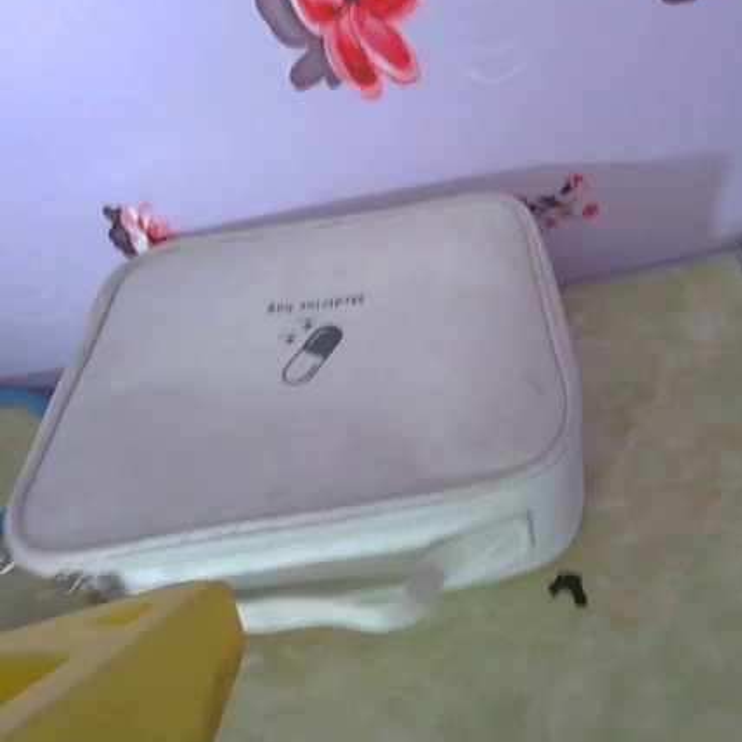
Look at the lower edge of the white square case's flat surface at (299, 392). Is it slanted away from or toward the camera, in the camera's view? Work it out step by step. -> Normal (right, down, forward): x=-0.25, y=-0.66, z=-0.71
Result: Toward the camera
